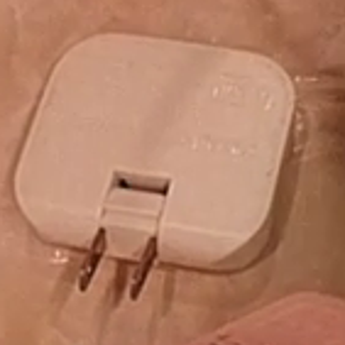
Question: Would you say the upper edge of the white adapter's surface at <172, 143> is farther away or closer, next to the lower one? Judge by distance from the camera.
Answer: Farther away

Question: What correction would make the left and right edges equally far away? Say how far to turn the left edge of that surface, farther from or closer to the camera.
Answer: Turn it closer to the camera by 8 deg

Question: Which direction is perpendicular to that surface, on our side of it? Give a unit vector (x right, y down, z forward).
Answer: x=-0.12, y=-0.46, z=-0.88

